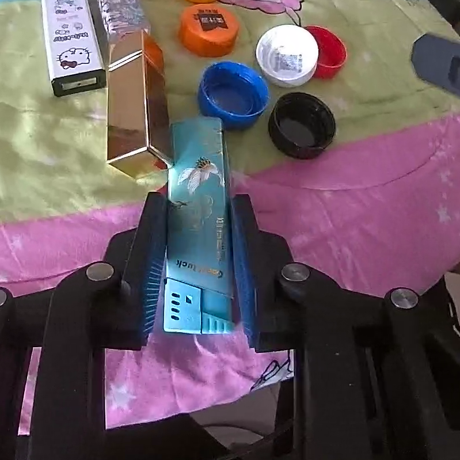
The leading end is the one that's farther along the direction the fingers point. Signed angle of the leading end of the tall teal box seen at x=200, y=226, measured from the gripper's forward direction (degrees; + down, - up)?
-38

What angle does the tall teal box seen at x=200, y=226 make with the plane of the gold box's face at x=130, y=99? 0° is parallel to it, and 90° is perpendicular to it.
7°

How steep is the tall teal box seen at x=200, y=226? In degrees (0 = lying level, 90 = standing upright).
1°

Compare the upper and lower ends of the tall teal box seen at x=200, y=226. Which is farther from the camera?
the upper end

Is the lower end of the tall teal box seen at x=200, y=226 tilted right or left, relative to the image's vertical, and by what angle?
0°

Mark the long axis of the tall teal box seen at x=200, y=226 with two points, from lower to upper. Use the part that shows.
x=200, y=333 and x=201, y=117

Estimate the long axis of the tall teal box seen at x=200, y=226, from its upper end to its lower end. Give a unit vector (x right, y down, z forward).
x=0.03, y=0.95, z=-0.31

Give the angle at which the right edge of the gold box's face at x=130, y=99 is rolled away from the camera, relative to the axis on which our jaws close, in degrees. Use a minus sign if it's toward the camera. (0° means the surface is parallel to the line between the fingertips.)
-24

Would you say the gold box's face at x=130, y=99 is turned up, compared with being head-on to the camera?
yes

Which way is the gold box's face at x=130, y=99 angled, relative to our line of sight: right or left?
left

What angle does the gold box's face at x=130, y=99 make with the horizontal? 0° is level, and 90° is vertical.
34°

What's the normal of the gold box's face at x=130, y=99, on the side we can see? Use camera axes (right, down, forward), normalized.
x=-0.32, y=-0.17, z=-0.93

